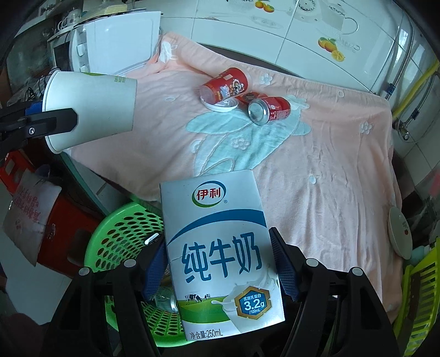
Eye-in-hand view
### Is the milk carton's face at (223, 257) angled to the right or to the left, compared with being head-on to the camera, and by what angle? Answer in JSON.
{"direction": "right", "degrees": 5}

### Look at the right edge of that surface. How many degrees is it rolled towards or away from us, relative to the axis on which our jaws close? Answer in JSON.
{"direction": "away", "degrees": 3}

